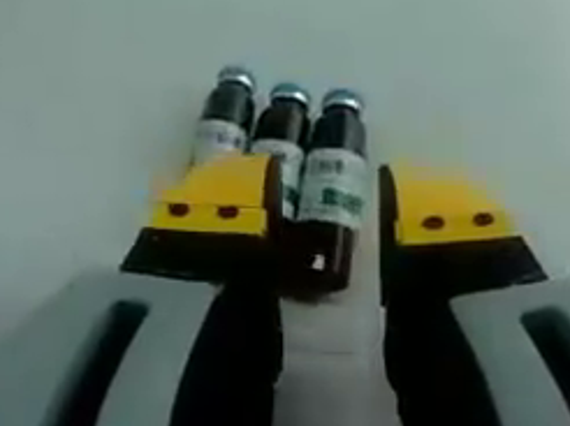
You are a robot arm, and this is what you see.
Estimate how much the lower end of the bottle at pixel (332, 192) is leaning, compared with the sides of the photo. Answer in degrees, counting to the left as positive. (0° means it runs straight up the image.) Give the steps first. Ends: lower (318, 292); upper (344, 90)
Result: 7
